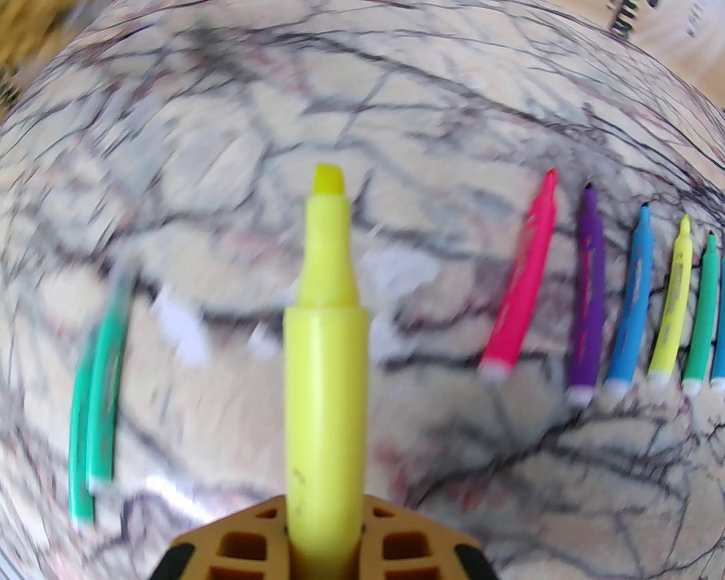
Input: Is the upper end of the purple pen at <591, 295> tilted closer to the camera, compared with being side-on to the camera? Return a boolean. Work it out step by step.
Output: Ends: upper <588, 183>; lower <577, 407>
Axis, lower to upper (right, down, forward): x=0.28, y=-0.90, z=0.33
Result: false
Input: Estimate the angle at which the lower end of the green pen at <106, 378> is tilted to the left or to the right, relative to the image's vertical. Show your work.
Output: Ends: lower <100, 494>; upper <127, 261>
Result: 7 degrees left
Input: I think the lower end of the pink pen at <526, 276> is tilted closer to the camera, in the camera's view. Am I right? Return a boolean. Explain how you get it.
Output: Ends: lower <489, 383>; upper <551, 167>
Axis, upper to lower (right, down, forward): x=-0.43, y=0.86, z=-0.29
Result: true
